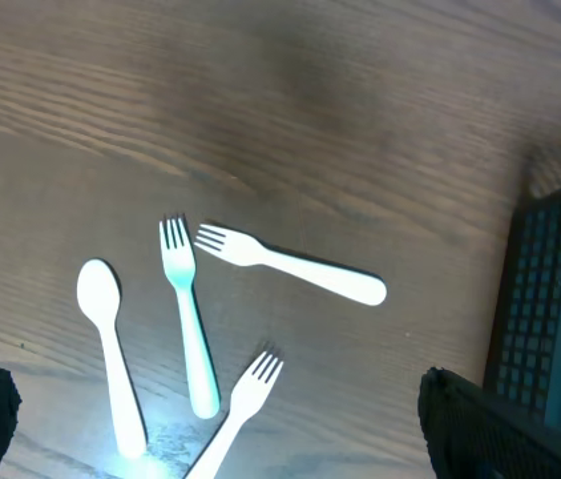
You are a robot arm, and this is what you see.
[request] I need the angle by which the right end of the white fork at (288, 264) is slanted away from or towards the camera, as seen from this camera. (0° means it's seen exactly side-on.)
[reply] 7 degrees away
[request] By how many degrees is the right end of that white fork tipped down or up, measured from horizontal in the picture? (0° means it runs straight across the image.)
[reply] 18 degrees down
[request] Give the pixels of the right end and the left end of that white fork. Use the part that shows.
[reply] (385, 295) and (197, 235)
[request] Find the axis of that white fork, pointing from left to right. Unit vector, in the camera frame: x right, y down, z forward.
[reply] [0.95, 0.30, 0.09]
